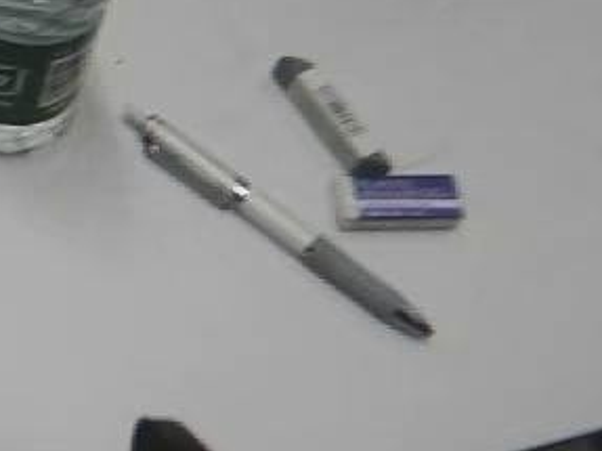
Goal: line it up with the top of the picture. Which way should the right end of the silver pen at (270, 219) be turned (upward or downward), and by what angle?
Turn it 36 degrees up
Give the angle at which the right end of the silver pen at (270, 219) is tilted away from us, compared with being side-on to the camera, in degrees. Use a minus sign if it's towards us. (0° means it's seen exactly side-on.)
-3
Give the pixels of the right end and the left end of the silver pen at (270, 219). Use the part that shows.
(430, 334) and (125, 114)
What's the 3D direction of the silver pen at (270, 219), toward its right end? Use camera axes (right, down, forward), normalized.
(0.79, 0.61, -0.03)
